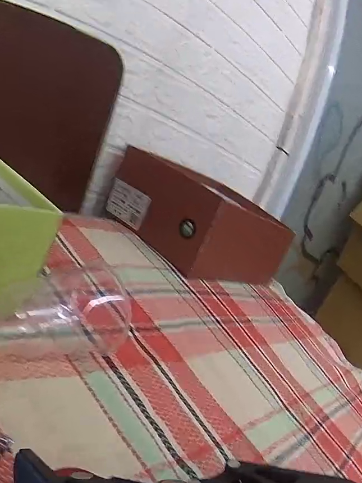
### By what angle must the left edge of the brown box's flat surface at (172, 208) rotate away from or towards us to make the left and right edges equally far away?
turn it 36 deg towards us

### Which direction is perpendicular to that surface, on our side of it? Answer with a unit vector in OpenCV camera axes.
[-0.56, -0.07, -0.82]

